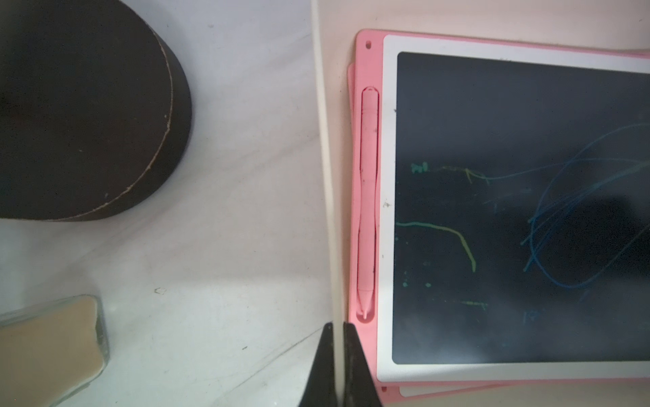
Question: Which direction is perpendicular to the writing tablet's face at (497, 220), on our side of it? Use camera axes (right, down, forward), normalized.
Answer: [0.03, -0.03, -1.00]

